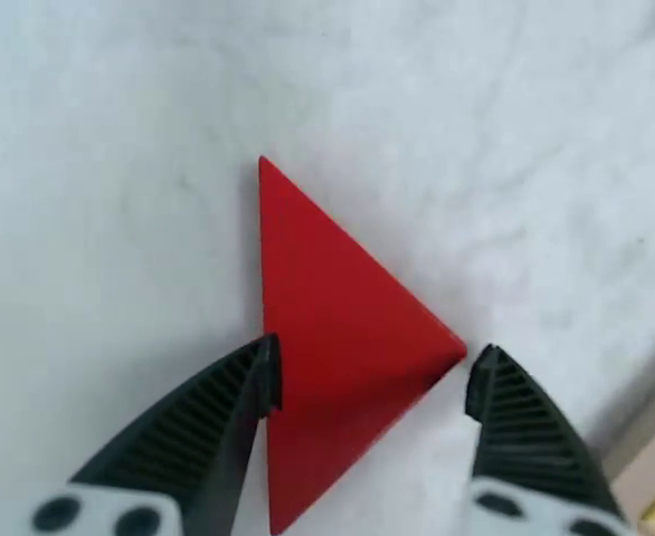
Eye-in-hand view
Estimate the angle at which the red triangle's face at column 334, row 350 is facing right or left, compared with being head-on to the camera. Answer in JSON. {"direction": "left", "degrees": 9}
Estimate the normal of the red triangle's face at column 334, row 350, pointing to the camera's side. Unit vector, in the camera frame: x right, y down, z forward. [-0.16, 0.05, -0.99]
